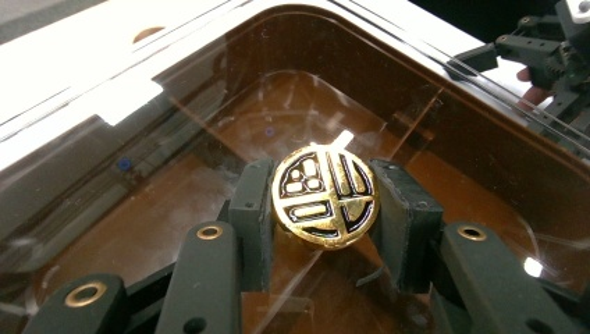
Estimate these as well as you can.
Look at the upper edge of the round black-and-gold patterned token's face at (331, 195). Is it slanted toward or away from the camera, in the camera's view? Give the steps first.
Normal (right, down, forward): x=0.01, y=-0.42, z=-0.91
Result: Away.
